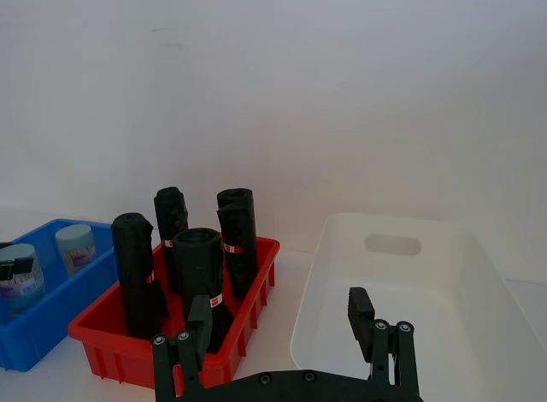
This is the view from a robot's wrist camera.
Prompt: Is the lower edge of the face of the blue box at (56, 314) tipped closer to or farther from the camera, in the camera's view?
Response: farther from the camera

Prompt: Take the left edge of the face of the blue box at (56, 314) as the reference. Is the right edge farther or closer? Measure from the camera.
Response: farther

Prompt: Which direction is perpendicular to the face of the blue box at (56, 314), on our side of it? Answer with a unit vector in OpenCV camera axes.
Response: [0.97, 0.16, -0.21]

